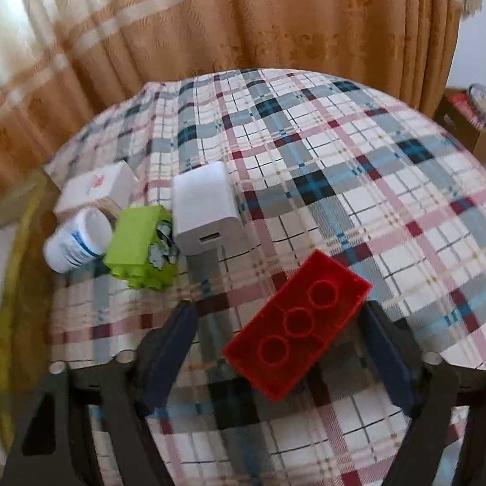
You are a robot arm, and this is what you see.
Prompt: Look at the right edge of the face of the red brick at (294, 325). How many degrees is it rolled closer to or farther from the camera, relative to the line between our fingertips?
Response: closer to the camera by 7°

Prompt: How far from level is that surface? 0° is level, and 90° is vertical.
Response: 5°

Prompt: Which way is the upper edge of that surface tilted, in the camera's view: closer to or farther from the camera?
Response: farther from the camera

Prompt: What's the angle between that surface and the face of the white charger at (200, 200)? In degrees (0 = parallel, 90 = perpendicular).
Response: 3°

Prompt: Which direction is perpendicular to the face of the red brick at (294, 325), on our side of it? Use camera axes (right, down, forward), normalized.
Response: x=-0.24, y=-0.47, z=-0.85

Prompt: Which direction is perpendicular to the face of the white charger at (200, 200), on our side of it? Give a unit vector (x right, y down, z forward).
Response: x=-0.24, y=-0.52, z=-0.82

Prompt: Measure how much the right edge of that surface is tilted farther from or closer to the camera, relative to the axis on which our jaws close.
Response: closer to the camera by 8°

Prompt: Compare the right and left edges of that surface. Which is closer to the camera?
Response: the right edge

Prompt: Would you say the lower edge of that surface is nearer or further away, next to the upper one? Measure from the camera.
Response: nearer

